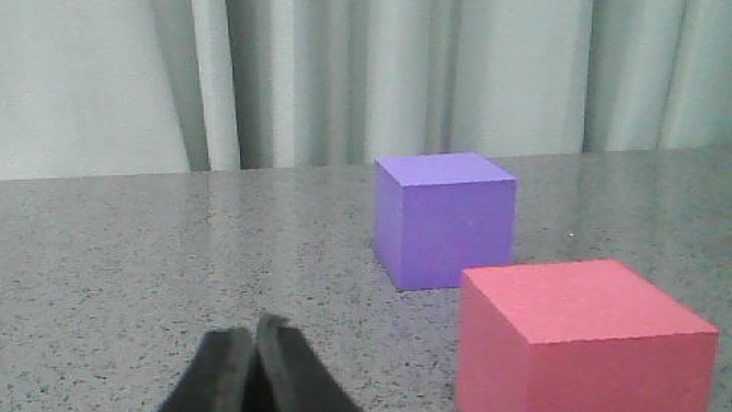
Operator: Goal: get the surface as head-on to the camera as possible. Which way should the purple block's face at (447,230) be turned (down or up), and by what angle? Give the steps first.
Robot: Normal (right, down, forward): [0.21, 0.31, -0.93]
Result: Turn it 21° up.
